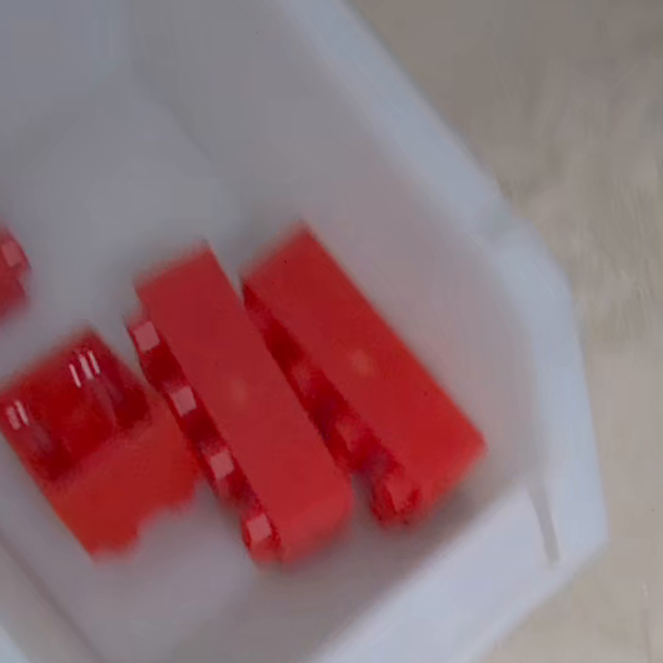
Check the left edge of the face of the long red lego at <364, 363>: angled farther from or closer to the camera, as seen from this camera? closer to the camera
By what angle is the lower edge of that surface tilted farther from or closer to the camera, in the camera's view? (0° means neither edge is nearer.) closer to the camera by 27 degrees
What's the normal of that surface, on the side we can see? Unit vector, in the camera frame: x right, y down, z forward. [0.13, -0.48, -0.87]
